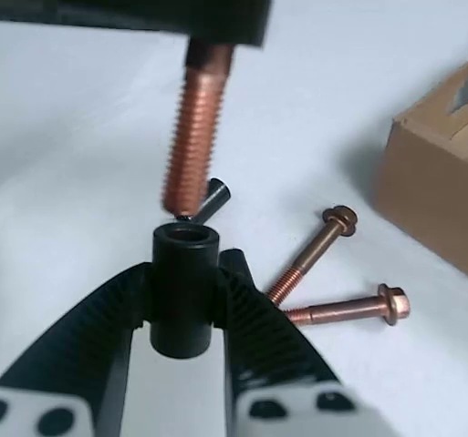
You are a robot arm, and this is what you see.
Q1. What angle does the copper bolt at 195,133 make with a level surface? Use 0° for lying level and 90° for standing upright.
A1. 45 degrees

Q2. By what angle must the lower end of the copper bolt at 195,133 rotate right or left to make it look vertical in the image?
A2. turn it right by 10 degrees

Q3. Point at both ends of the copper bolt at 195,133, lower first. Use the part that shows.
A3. 180,217 and 212,40

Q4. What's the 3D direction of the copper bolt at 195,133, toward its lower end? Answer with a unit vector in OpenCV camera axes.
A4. x=-0.19, y=0.97, z=0.15

